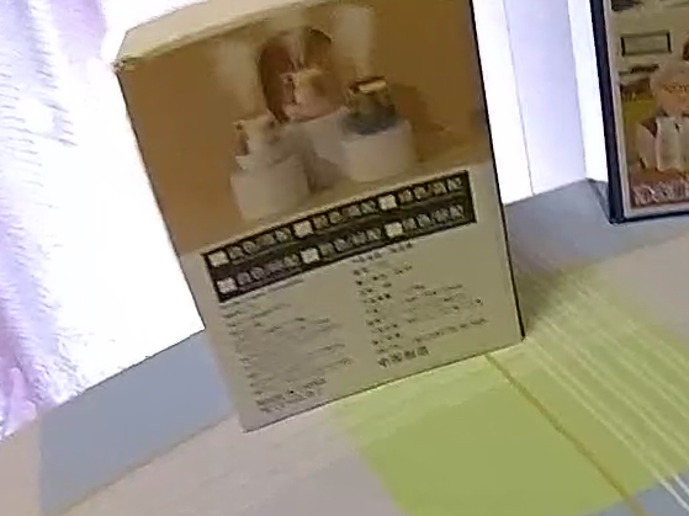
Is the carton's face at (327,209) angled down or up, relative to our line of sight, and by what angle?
Down by 17°
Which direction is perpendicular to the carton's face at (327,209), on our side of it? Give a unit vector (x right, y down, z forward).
(0.14, 0.35, -0.93)
